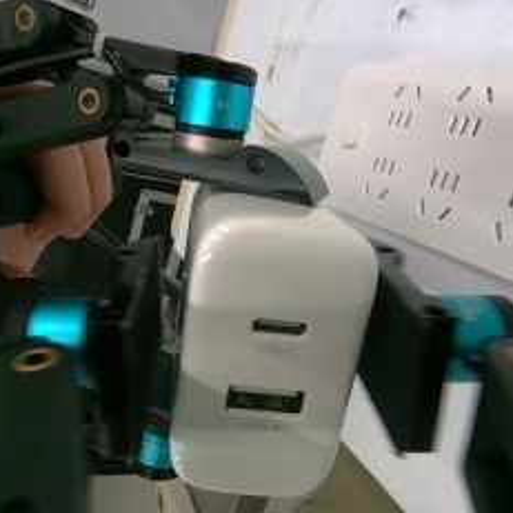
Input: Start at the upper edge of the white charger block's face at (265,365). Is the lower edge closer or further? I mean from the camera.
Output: further
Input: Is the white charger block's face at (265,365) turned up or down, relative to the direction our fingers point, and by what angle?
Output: up by 2 degrees
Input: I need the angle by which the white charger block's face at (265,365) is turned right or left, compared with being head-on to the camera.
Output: right by 6 degrees
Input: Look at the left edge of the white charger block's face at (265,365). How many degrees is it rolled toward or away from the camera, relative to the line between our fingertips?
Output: away from the camera by 2 degrees
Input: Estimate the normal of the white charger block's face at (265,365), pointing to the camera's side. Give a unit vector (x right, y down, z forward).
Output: [0.08, 0.29, -0.95]
